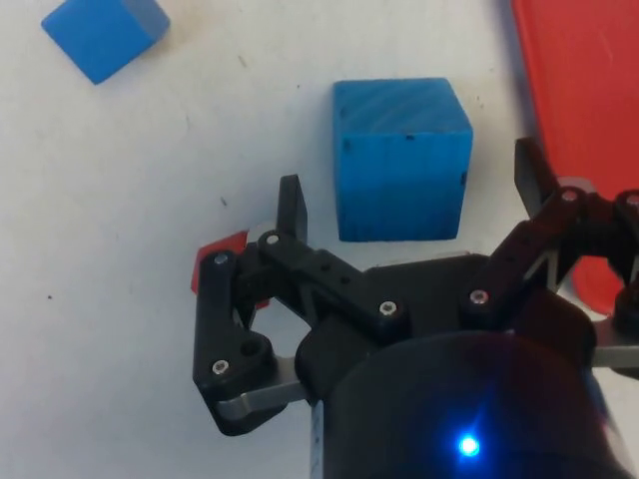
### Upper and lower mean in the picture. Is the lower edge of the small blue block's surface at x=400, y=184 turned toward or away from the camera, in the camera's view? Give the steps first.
Normal (right, down, forward): x=0.03, y=0.61, z=-0.79
Result: Away

